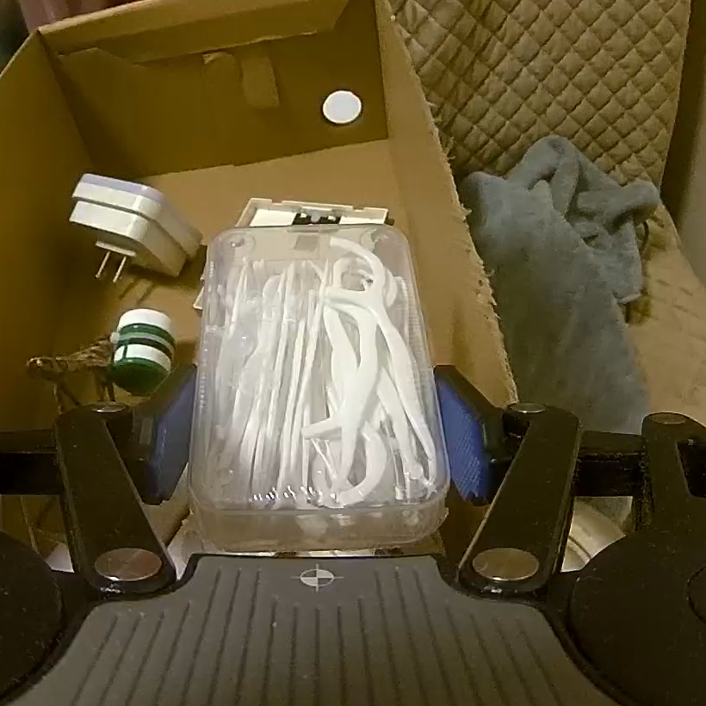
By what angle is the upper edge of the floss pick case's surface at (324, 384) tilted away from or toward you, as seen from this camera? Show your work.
Normal (right, down, forward): [0.02, -0.60, -0.80]
Result: away by 34°

